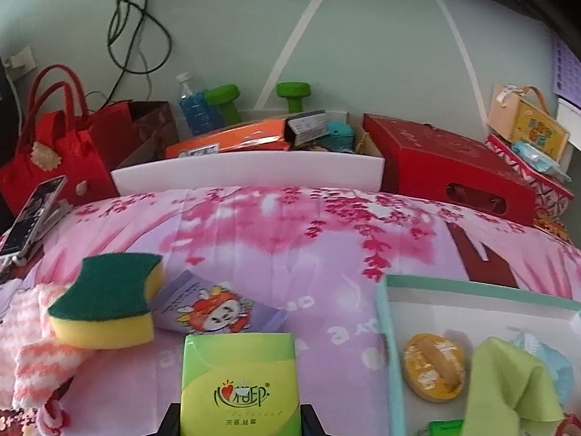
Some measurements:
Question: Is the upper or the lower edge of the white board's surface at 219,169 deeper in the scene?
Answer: the lower edge

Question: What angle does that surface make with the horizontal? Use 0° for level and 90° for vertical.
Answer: 77 deg

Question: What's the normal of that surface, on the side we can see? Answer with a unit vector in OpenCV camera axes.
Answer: (-0.04, 0.34, -0.94)

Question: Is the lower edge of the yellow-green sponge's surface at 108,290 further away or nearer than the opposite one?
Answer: nearer

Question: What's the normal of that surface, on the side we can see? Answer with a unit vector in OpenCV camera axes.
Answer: (0.17, -0.95, -0.26)

